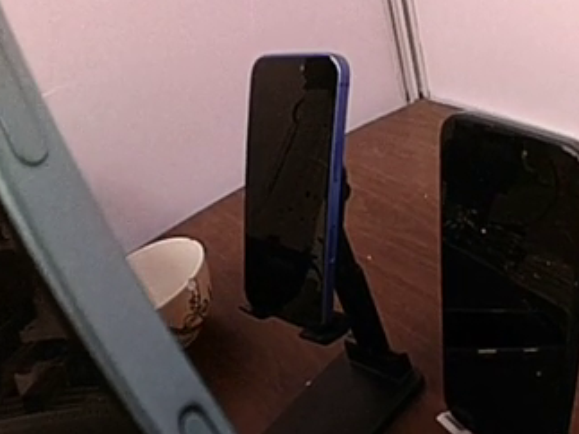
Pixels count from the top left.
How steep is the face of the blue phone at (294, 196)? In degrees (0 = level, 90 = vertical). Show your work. Normal (right, down, forward): (-0.76, 0.13, -0.64)
Up: (-0.30, -0.84, -0.45)
Result: 66 degrees
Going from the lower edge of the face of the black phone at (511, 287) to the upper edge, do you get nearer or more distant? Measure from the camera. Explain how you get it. Normal (right, down, forward): (-0.87, 0.28, -0.40)
Result: nearer
